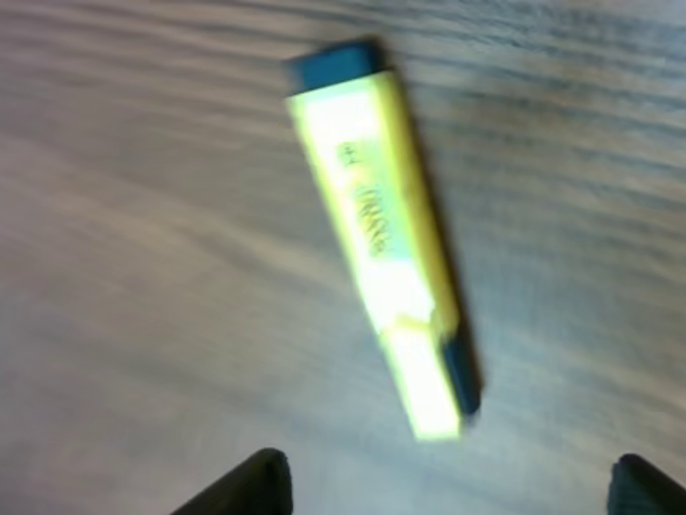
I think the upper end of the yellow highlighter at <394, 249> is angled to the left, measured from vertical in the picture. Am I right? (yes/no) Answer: Yes
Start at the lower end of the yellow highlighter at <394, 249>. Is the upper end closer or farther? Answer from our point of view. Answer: Closer
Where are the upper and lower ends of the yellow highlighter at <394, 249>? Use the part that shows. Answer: <332, 46> and <452, 438>
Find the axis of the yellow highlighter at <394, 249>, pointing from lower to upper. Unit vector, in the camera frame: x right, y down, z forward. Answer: [-0.31, -0.90, -0.31]
